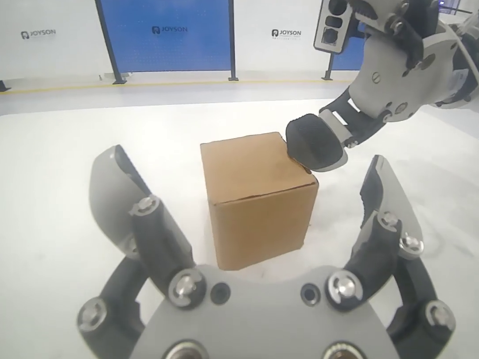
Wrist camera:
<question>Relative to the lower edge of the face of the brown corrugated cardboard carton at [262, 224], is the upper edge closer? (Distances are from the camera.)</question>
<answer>yes</answer>
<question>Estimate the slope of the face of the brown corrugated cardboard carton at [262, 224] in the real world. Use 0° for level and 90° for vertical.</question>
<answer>90°</answer>
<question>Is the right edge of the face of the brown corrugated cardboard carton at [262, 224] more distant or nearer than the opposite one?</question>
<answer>more distant</answer>
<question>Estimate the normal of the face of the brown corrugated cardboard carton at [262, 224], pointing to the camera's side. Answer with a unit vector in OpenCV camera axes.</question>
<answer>(0.21, 0.63, -0.75)</answer>
